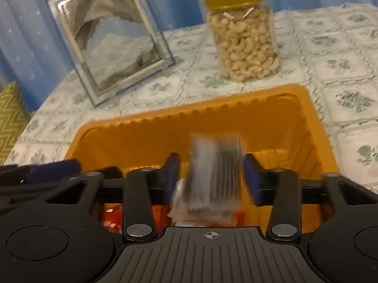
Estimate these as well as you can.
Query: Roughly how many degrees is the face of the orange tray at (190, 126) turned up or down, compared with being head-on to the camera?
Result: 31 degrees down.
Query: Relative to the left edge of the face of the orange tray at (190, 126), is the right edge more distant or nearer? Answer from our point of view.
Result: Nearer.
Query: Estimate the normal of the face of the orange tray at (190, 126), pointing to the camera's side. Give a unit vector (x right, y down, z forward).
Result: x=-0.17, y=0.56, z=-0.81
